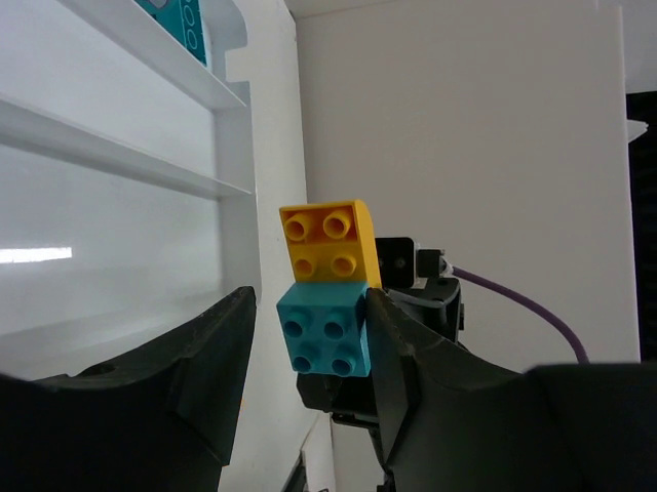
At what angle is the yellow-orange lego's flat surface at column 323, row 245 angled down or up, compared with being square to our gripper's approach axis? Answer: 34° up
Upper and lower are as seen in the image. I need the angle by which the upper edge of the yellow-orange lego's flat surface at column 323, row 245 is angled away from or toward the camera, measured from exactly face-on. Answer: 17° toward the camera
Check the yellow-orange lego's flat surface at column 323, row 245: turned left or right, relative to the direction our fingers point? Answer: left
